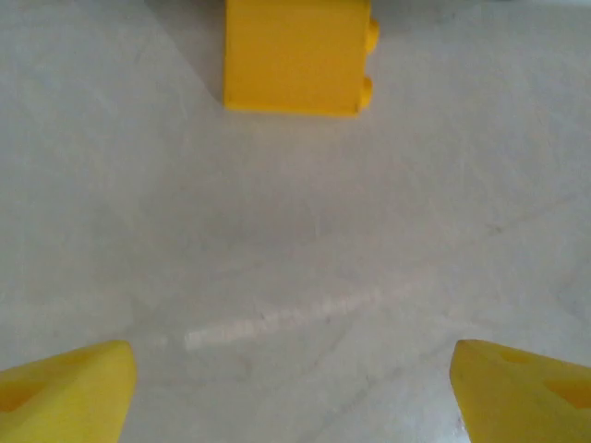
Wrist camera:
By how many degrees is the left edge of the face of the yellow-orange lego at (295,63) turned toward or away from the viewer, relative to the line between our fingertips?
toward the viewer by 12°
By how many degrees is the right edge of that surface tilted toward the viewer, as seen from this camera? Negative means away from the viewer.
-13
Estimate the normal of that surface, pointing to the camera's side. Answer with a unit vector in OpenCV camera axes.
x=0.23, y=0.29, z=-0.93
